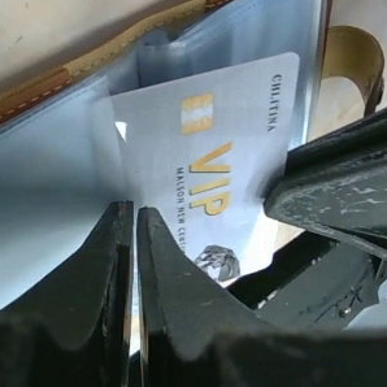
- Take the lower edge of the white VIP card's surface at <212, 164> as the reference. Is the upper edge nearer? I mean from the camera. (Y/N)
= Y
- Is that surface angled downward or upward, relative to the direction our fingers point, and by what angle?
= Upward by 16 degrees
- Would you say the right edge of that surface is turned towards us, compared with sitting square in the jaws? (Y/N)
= N
